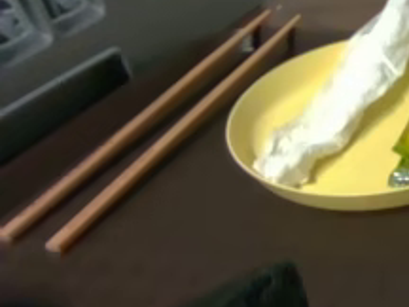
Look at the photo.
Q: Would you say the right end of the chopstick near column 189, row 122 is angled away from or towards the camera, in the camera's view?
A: away
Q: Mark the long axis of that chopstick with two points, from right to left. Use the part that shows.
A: column 300, row 16 and column 52, row 250
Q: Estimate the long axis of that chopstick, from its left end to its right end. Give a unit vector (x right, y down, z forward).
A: x=0.52, y=-0.64, z=0.57
